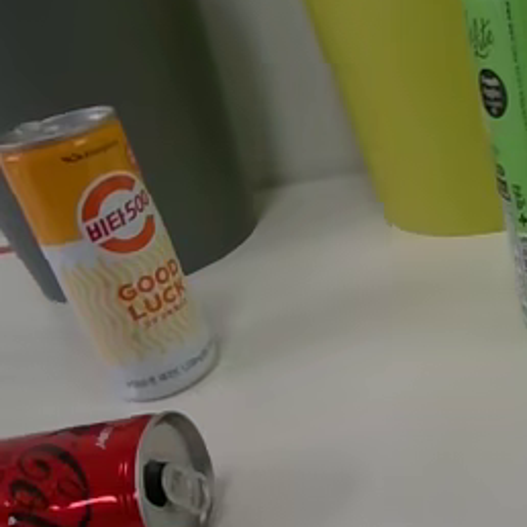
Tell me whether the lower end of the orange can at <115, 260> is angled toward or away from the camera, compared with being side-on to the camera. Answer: Away.
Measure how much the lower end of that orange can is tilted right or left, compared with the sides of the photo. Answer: 25° right.
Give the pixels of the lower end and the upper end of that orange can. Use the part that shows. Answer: <178, 391> and <48, 117>
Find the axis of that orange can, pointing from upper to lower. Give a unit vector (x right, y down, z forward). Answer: [0.32, 0.89, 0.33]
